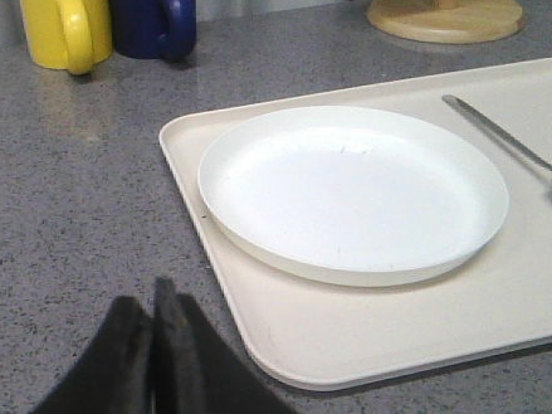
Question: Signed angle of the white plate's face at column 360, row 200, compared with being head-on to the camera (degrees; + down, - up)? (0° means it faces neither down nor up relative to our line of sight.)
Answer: -54

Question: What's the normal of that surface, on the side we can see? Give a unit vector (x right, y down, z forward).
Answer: x=0.03, y=-0.80, z=-0.60

